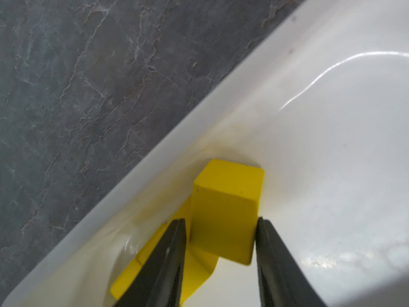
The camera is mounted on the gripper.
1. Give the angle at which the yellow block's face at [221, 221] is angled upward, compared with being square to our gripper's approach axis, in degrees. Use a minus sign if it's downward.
23
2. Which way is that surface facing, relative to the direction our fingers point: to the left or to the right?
To the left
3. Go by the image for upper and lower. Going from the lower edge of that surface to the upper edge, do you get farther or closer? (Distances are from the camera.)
Closer
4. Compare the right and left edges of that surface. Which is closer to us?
The right edge
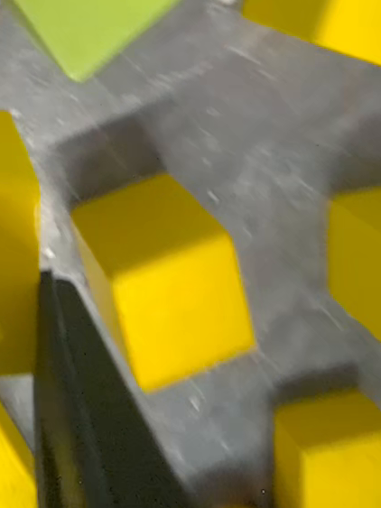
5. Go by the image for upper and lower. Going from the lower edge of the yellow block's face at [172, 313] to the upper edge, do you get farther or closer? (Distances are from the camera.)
Closer
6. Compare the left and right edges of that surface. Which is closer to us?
The left edge
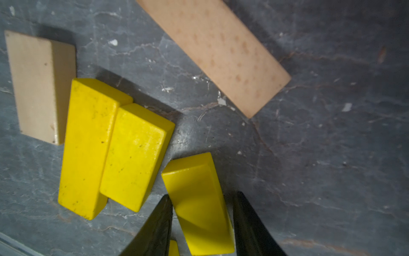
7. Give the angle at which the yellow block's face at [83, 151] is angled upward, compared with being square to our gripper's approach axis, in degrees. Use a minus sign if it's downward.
10
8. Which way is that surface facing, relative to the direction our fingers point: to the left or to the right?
To the left
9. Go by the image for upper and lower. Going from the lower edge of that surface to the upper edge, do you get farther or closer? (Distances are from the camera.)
Closer
